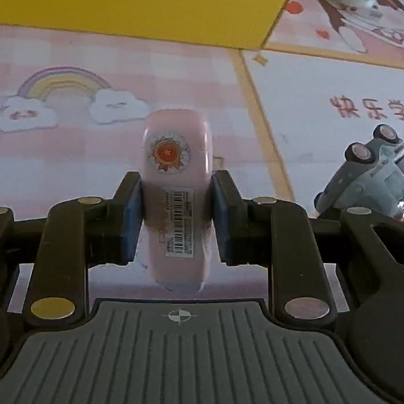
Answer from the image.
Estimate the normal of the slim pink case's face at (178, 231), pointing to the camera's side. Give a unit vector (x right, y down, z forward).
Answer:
(0.00, 0.47, -0.88)
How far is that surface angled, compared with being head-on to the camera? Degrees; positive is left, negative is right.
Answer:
4
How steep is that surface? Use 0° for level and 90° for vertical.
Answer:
61 degrees.
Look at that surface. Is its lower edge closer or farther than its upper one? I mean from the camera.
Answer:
Farther.
